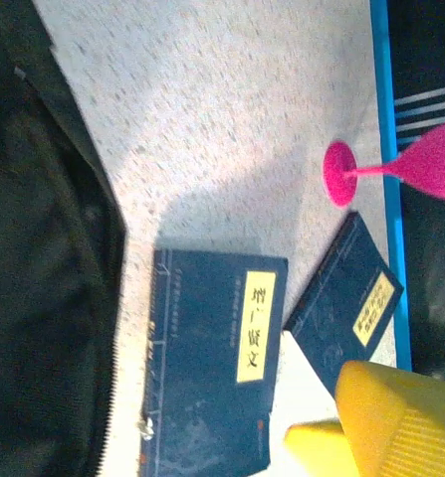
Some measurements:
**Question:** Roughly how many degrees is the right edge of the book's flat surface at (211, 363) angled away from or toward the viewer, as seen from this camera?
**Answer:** away from the viewer by 44°

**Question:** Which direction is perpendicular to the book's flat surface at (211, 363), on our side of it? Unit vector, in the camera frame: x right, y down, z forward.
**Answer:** (0.70, 0.00, -0.71)

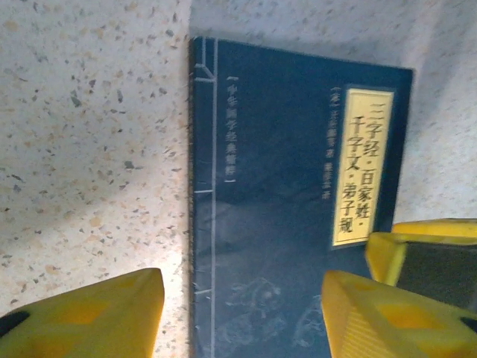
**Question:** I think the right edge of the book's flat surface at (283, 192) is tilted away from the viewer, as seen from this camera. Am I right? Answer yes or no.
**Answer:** yes

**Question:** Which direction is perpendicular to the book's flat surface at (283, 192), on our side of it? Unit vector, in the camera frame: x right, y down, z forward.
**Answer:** (0.42, 0.16, -0.89)

